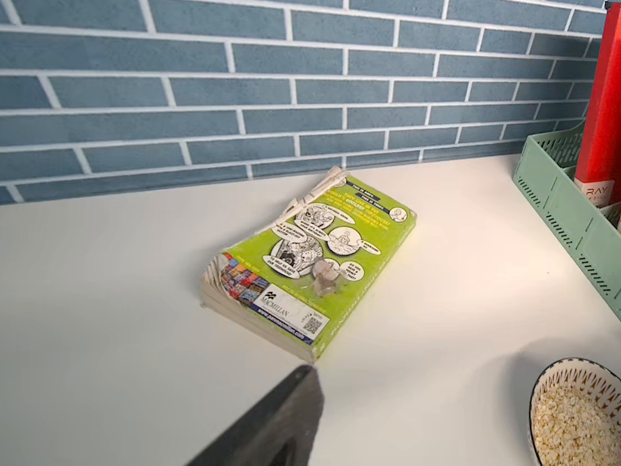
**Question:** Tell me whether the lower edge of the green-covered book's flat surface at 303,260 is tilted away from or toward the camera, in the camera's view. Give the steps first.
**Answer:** Normal (right, down, forward): (0.07, -0.62, -0.78)
Result: toward the camera

